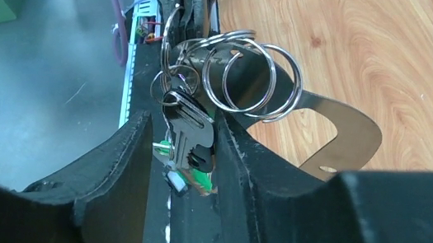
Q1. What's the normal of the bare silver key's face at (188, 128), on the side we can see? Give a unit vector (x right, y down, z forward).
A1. x=-0.26, y=0.71, z=-0.66

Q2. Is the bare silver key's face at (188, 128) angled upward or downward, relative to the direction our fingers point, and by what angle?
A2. 9 deg upward

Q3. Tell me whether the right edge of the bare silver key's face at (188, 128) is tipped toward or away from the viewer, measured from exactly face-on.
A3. Toward the viewer

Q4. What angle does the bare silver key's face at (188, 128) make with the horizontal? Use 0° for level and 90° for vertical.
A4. 74 deg

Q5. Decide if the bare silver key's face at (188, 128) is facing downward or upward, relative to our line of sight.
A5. Downward

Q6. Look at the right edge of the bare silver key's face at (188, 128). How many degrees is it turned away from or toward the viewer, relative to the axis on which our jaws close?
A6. 18 deg toward the viewer

